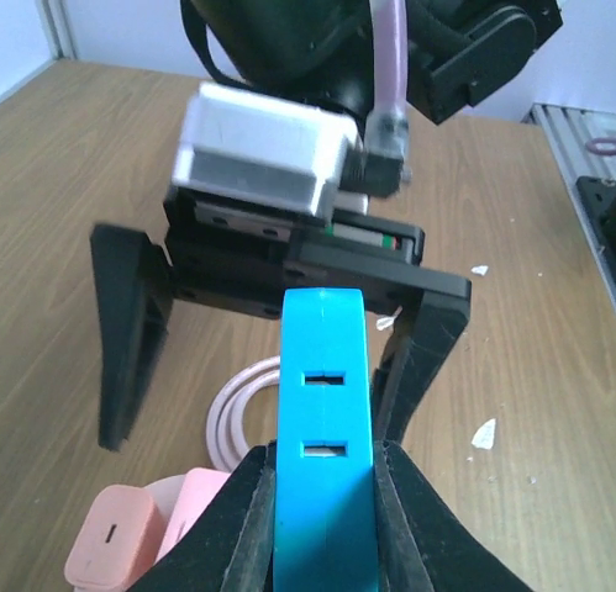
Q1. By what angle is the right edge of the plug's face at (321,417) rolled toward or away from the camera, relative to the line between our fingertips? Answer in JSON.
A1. {"direction": "away", "degrees": 1}

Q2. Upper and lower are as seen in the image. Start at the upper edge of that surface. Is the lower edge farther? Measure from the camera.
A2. No.

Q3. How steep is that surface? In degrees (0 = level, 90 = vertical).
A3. 13°.

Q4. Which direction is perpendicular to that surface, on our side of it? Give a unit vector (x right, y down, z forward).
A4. (-0.02, -0.52, -0.85)

